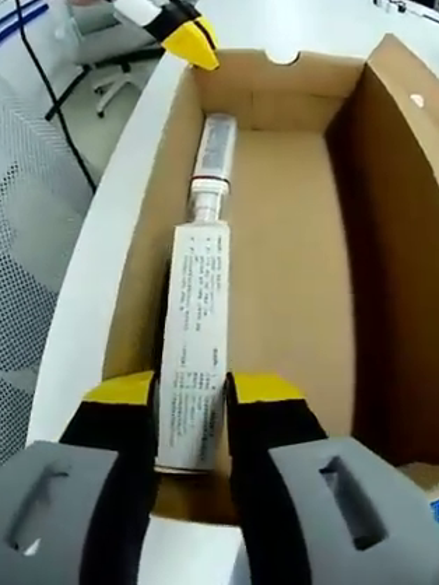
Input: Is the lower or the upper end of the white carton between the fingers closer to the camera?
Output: lower
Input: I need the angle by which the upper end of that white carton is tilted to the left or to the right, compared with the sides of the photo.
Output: 4° right
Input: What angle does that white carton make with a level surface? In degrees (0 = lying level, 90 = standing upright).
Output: 1°
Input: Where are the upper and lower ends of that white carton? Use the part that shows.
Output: (205, 222) and (185, 471)
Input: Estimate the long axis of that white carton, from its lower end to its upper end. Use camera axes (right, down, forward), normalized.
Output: [0.04, -0.94, 0.34]
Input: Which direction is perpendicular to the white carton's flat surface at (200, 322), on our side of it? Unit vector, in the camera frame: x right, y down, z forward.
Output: [0.01, -0.33, -0.94]
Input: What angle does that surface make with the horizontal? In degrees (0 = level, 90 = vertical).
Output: 4°
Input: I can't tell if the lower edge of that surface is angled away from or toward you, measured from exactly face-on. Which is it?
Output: toward
